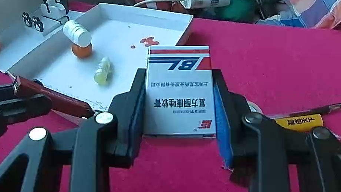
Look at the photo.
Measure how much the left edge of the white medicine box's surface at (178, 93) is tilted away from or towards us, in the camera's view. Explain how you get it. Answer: Normal (right, down, forward): (-0.07, -0.32, -0.94)
Result: 2° away from us
